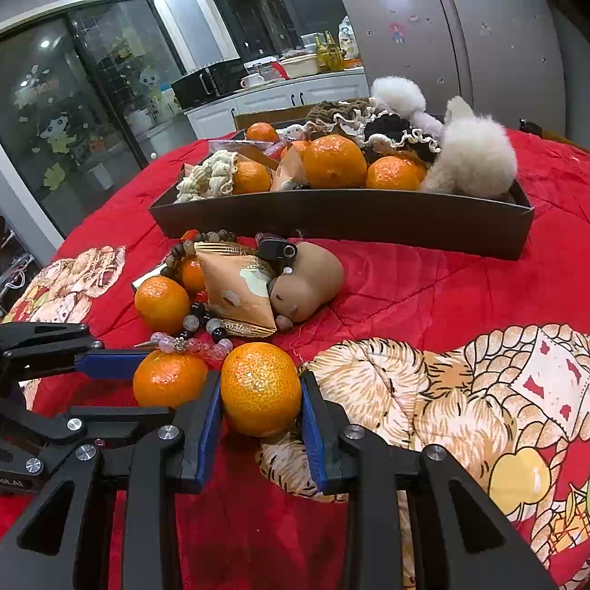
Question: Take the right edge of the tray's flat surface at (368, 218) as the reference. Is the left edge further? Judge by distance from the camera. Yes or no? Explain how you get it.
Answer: Normal (right, down, forward): (-0.34, 0.75, -0.56)
Result: yes

